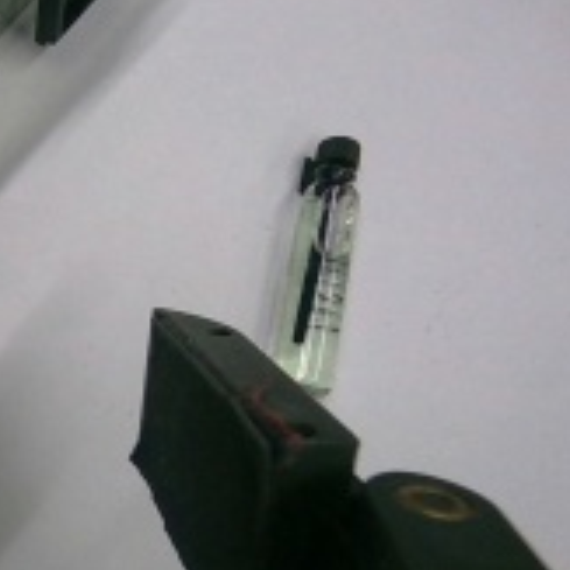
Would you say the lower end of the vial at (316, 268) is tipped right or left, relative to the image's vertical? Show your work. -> Ends: lower (298, 393); upper (335, 137)
Result: left
